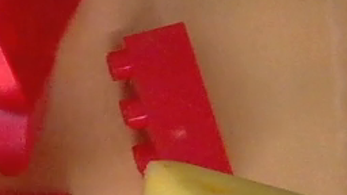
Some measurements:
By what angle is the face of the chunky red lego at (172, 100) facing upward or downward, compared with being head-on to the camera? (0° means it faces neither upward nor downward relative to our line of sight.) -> downward by 1°
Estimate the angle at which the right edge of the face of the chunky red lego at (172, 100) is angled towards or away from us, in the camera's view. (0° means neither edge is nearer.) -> away from us by 6°
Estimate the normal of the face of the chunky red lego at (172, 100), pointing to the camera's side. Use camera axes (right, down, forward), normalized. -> (0.11, 0.01, -0.99)
